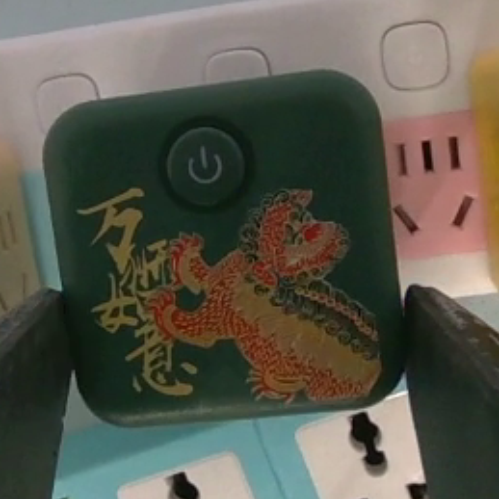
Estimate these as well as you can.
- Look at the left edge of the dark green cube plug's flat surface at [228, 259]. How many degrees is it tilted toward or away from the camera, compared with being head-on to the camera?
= 4 degrees away from the camera.
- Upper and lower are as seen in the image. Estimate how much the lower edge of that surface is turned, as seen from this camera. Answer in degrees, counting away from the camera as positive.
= 7
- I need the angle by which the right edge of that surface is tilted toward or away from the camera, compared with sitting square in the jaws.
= 3 degrees toward the camera.
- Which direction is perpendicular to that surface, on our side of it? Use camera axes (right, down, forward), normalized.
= x=-0.04, y=0.11, z=-0.99
